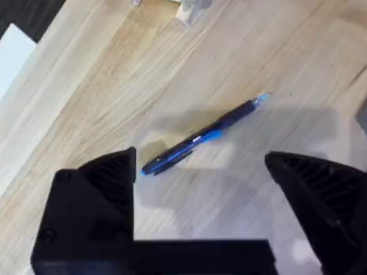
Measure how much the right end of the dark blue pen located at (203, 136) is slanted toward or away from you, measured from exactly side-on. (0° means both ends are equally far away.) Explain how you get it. Ends: right (269, 94); left (143, 174)
Axis, left to right (right, down, forward): [0.83, -0.55, -0.07]
Result: 0 deg
